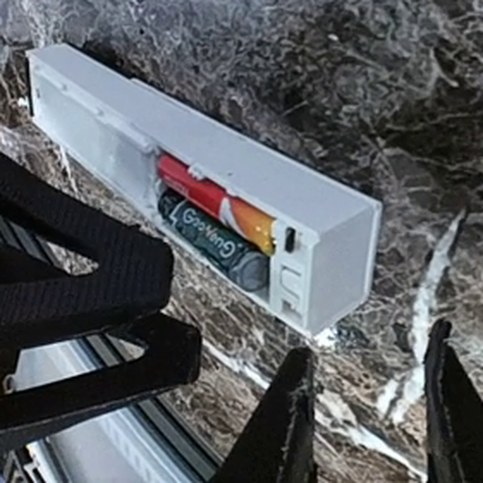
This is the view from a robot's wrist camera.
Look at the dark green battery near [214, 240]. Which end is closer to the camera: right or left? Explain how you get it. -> Ends: right [268, 282]; left [160, 197]
Axis, left to right (right, down, forward): (0.63, 0.47, -0.62)
Result: right
